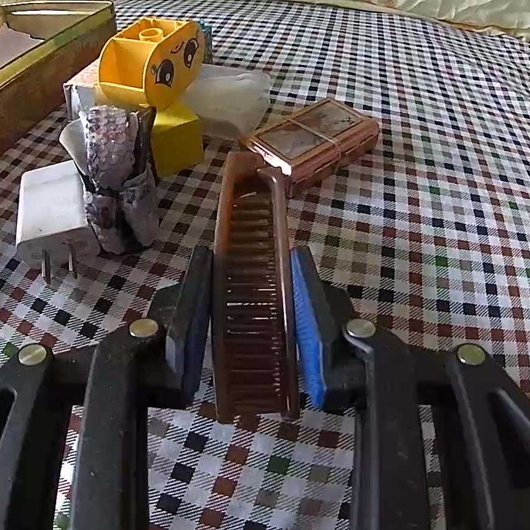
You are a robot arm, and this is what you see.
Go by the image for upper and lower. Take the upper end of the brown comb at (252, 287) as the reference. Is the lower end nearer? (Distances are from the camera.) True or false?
true
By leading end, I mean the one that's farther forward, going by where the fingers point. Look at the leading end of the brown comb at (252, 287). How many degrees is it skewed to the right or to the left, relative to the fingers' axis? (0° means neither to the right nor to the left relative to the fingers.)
to the left by 1 deg
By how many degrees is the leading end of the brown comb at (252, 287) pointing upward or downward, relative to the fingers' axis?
upward by 36 deg
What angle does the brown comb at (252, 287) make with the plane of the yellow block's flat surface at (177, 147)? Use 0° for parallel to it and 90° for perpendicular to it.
56 deg
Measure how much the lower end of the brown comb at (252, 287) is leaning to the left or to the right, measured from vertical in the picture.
to the right by 1 deg
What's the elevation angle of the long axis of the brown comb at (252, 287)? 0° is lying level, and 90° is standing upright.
11 deg
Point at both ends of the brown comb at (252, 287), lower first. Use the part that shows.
(255, 422) and (249, 150)
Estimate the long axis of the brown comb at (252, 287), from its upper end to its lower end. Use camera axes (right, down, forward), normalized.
(0.04, 0.92, -0.39)
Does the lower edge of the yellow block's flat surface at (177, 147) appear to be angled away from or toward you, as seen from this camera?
away from me
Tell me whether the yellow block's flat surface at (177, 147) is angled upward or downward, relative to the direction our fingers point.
downward
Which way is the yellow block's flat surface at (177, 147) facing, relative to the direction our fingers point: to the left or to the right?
to the right
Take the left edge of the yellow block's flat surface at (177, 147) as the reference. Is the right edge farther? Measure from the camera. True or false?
true
